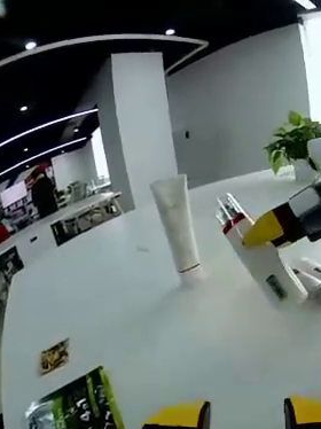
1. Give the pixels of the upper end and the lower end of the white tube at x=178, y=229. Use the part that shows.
x=166, y=178 and x=192, y=280
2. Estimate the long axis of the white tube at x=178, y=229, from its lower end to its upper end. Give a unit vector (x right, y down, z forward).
x=-0.27, y=-0.94, z=-0.20
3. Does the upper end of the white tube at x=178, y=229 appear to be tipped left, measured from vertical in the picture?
yes
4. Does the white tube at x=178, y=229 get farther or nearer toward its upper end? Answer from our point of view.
nearer
